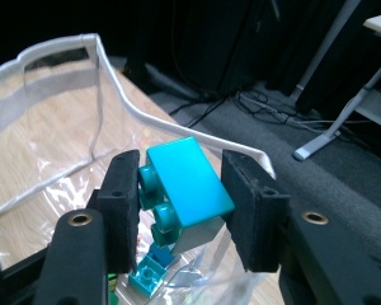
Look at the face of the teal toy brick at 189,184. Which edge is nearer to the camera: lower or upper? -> lower
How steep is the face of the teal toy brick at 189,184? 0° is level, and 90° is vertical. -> 7 deg
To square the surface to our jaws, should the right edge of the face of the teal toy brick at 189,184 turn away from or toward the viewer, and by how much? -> turn it 7 deg toward the viewer
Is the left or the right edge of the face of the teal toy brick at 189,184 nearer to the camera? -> left
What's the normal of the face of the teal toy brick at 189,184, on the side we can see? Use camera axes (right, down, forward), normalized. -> [0.22, -0.61, -0.76]
